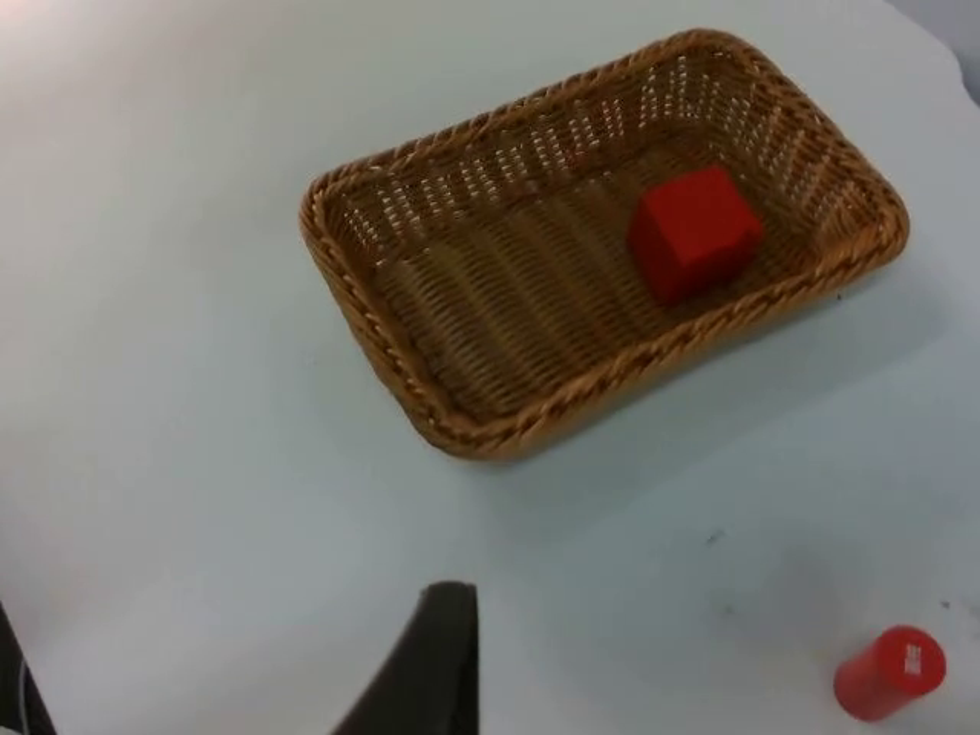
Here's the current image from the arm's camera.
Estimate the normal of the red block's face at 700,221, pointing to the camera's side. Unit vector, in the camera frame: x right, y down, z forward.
(0.01, -0.48, -0.88)

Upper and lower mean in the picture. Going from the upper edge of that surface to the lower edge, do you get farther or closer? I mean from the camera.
closer

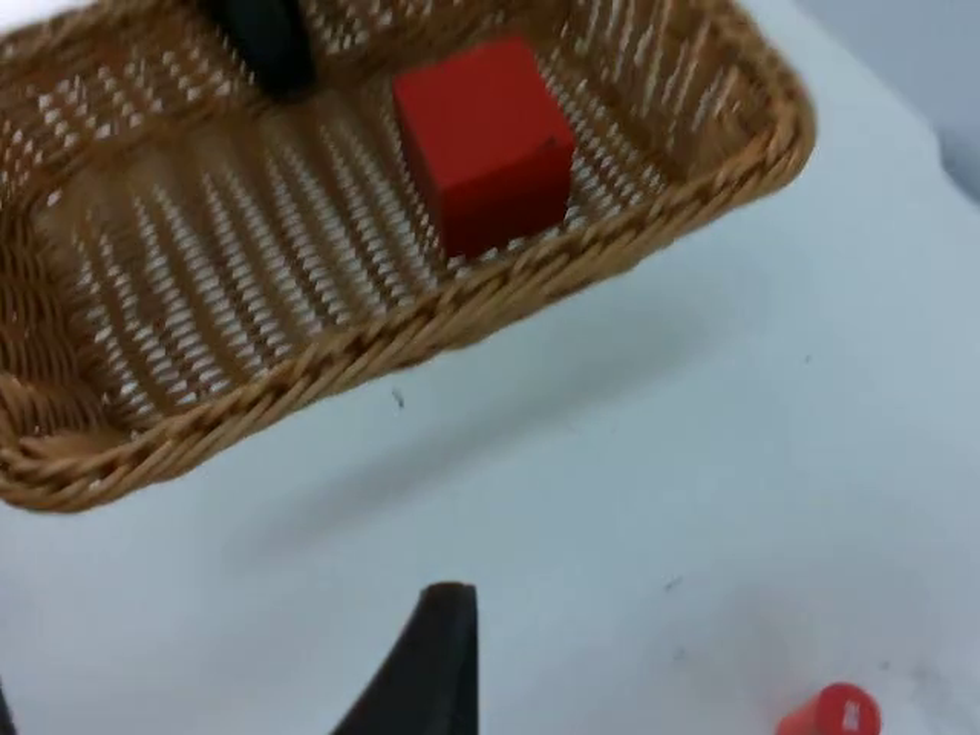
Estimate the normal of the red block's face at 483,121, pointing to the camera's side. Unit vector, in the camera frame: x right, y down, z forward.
(-0.06, -0.37, -0.93)

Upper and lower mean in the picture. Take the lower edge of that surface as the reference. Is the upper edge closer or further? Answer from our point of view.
further

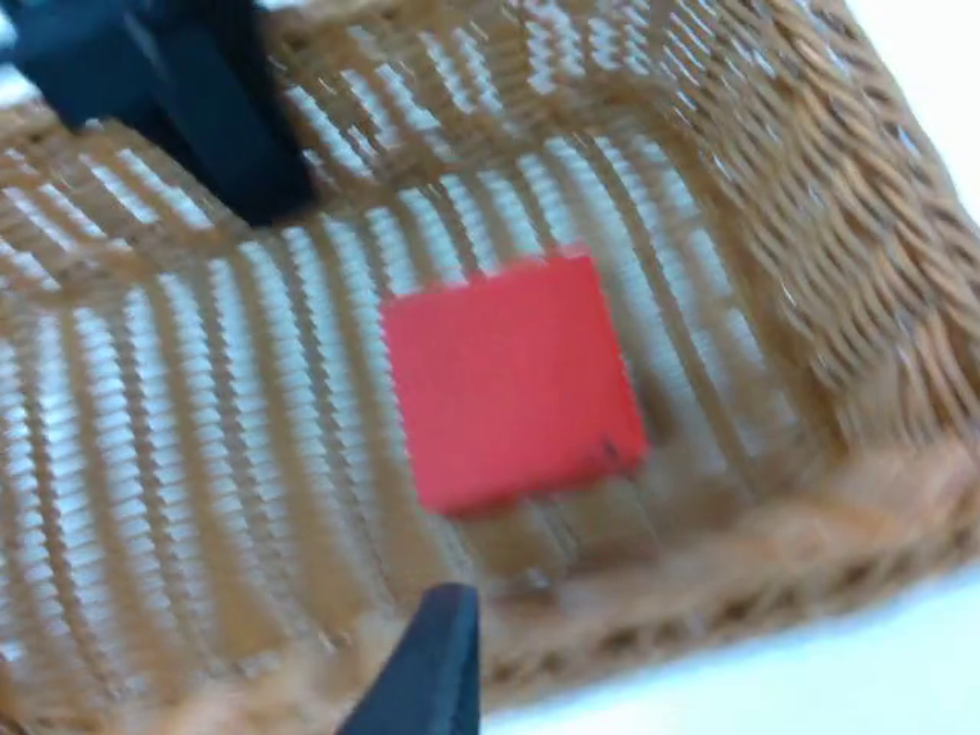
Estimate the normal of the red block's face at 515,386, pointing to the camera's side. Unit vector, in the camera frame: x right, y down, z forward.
(-0.05, -0.25, -0.97)

